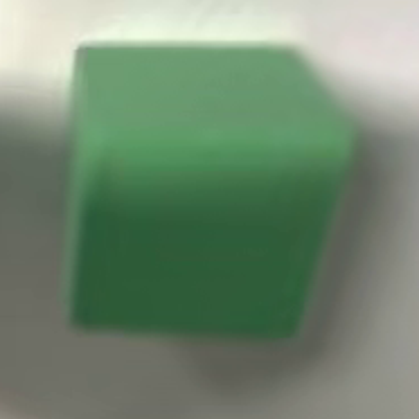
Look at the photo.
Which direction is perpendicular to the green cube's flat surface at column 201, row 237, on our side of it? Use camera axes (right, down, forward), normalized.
x=0.19, y=0.51, z=-0.84
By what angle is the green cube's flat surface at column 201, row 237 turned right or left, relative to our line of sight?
Right by 12°
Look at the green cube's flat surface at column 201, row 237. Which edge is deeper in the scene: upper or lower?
The lower edge
